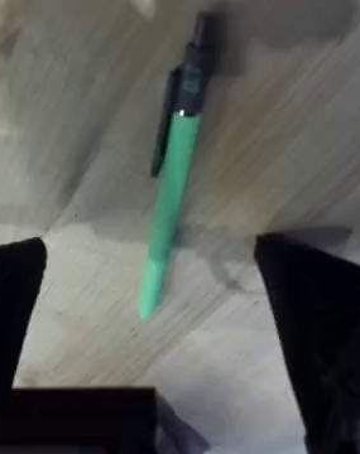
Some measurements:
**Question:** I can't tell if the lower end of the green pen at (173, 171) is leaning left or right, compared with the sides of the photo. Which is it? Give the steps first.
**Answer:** Ends: lower (146, 319); upper (202, 11)
Result: Left.

